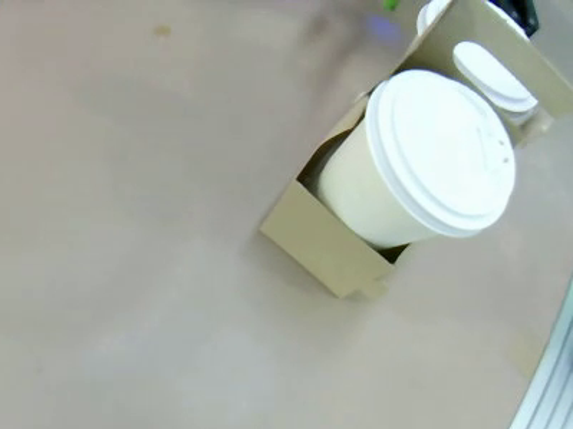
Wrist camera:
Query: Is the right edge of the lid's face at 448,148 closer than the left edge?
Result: No.
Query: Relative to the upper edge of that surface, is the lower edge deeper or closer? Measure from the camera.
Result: Closer.
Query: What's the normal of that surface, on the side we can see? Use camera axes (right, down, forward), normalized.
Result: (0.24, -0.32, -0.92)
